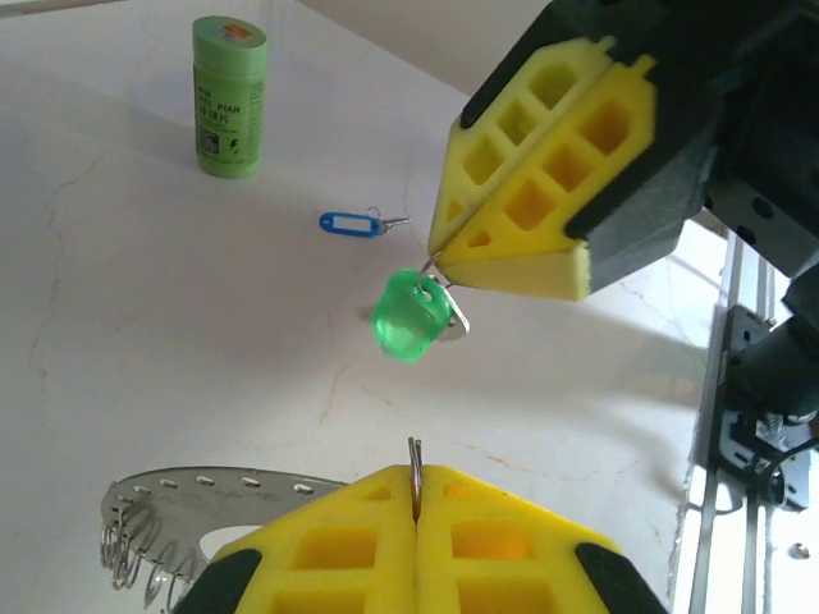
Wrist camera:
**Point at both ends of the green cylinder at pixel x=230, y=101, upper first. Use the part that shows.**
x=231, y=18 and x=229, y=177

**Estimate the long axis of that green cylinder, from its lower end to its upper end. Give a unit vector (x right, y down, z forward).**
[0.26, -0.66, -0.71]

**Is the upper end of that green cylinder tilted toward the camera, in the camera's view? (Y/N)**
Y

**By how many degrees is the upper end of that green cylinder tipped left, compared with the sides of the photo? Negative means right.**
-1

